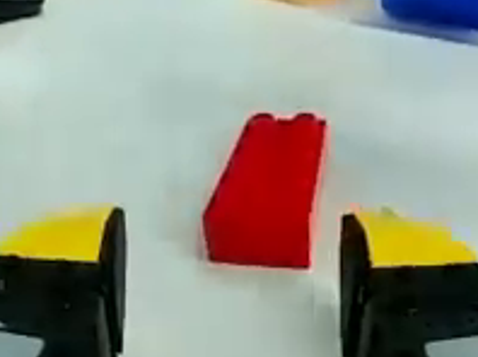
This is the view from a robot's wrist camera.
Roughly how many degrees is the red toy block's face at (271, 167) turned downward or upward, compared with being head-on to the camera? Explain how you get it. Normal (right, down, forward): x=-0.11, y=-0.82, z=-0.57
Result: 56 deg up.
